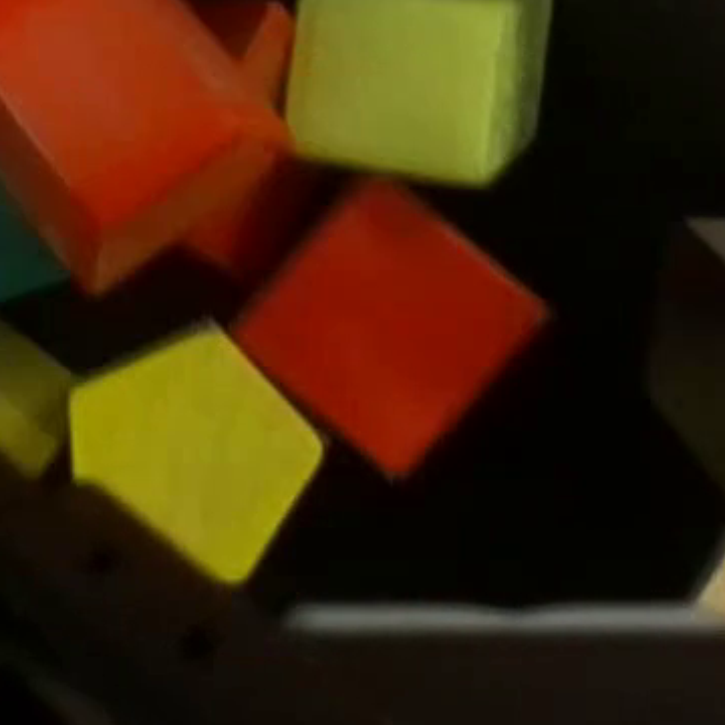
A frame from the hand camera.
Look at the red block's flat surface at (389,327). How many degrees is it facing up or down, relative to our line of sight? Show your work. Normal (right, down, forward): [0.10, 0.10, -0.99]
Result: Down by 5 deg
